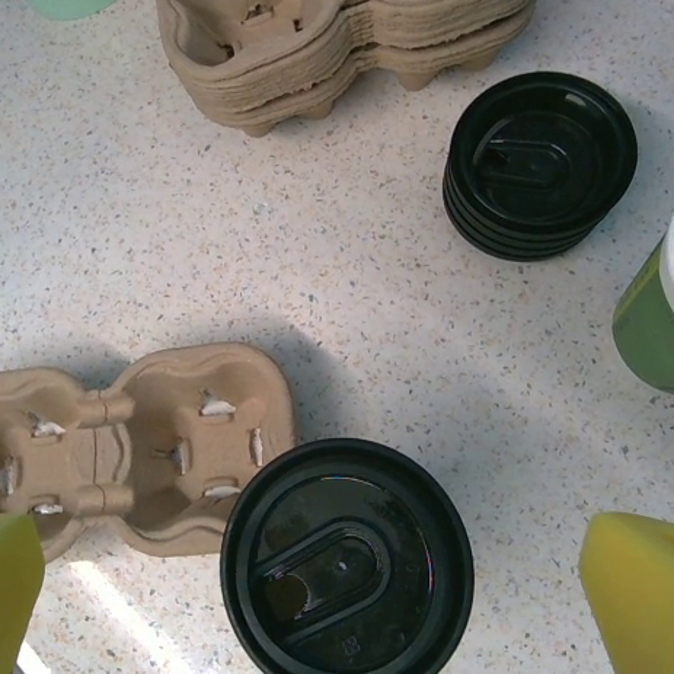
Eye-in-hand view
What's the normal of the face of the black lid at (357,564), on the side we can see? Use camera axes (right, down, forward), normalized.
[-0.05, -0.27, -0.96]
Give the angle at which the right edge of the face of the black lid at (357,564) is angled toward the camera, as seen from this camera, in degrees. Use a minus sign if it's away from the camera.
1
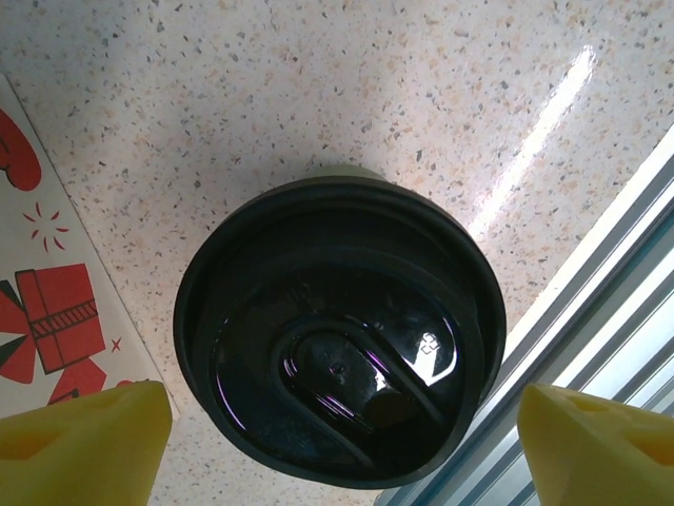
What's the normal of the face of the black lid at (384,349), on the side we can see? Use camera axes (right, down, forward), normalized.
[-0.02, 0.37, -0.93]
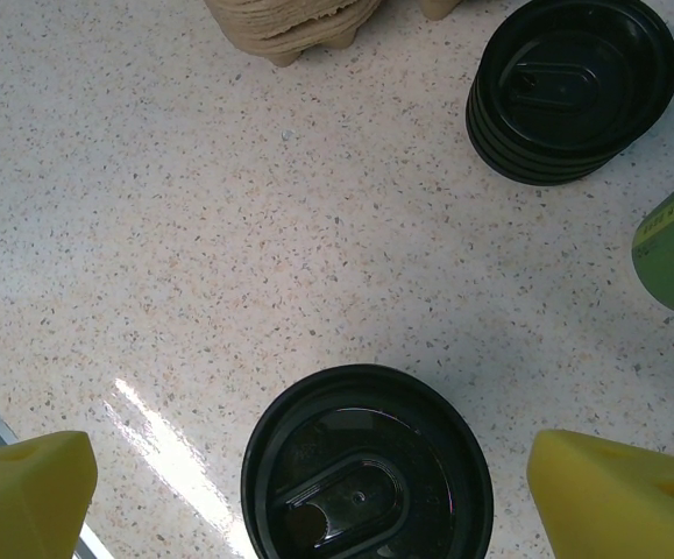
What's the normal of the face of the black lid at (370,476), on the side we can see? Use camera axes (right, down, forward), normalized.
[-0.08, -0.19, -0.98]
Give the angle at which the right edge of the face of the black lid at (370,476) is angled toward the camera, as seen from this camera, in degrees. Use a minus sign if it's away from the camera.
1
